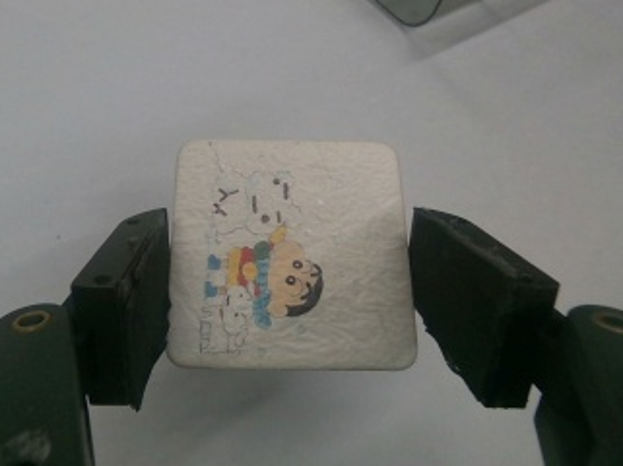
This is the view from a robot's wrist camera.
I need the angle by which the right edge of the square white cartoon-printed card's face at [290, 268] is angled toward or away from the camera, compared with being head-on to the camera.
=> 5° away from the camera
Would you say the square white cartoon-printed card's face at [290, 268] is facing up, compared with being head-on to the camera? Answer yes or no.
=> Yes
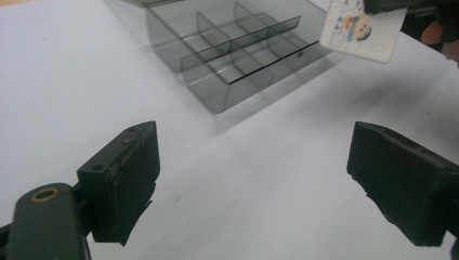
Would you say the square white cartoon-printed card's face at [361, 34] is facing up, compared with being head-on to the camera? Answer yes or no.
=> Yes
